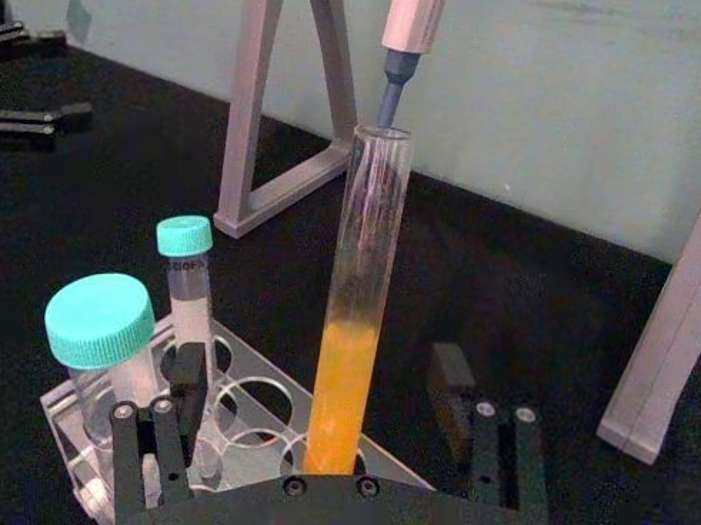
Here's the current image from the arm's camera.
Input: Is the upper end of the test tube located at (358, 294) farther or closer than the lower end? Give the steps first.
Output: Ends: upper (388, 128); lower (324, 477)
Axis, lower to upper (right, down, forward): x=0.16, y=-0.89, z=-0.42
Result: closer
